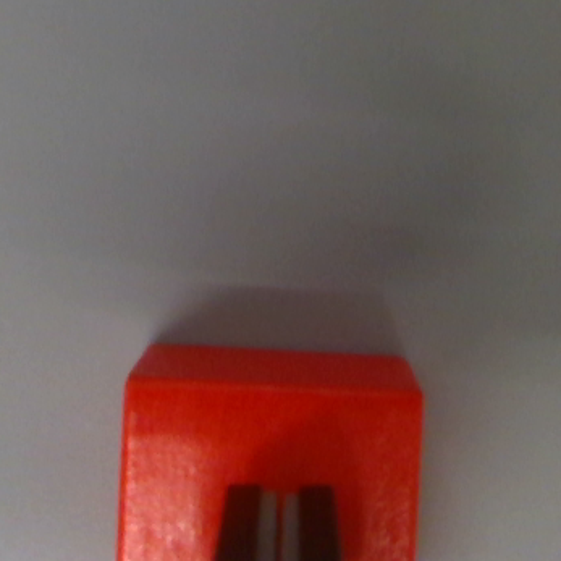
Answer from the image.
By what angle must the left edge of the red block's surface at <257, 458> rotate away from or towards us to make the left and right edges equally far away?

turn it towards us by 1 degree

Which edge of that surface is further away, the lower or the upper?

the lower edge

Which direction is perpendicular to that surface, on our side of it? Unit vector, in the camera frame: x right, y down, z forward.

x=0.00, y=0.16, z=-0.99

